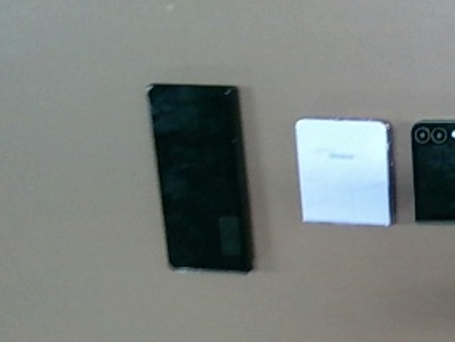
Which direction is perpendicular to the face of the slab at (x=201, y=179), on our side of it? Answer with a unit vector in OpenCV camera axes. x=-0.47, y=0.21, z=-0.86
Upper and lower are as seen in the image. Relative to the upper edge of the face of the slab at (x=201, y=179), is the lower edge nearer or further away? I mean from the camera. further away
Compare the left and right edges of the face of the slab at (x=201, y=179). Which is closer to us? right
